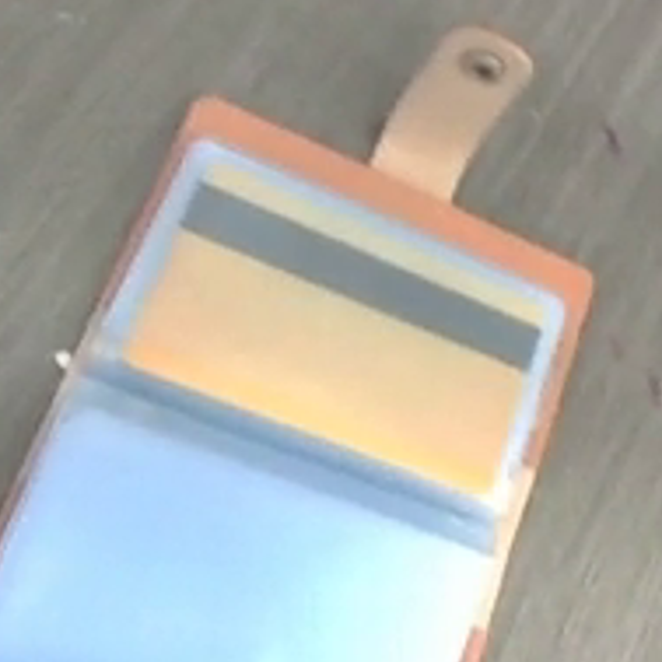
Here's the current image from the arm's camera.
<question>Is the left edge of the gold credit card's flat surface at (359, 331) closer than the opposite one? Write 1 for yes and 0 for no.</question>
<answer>1</answer>
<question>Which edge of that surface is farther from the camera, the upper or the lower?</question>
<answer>upper</answer>
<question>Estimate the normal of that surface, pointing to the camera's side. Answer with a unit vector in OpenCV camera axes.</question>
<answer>x=0.23, y=-0.36, z=-0.91</answer>
